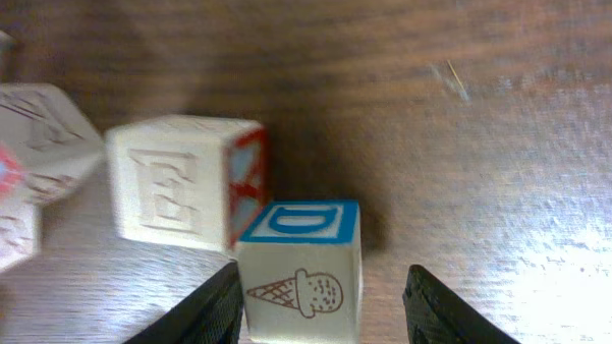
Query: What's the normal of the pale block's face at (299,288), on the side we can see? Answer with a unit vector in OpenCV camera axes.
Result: [-0.14, 0.20, -0.97]
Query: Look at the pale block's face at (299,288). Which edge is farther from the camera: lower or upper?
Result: the lower edge
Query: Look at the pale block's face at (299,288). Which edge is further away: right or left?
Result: the left edge
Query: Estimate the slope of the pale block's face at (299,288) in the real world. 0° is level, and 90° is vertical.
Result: 5 degrees
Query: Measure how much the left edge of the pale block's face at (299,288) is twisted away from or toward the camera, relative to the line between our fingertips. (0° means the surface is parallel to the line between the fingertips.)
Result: 5 degrees away from the camera
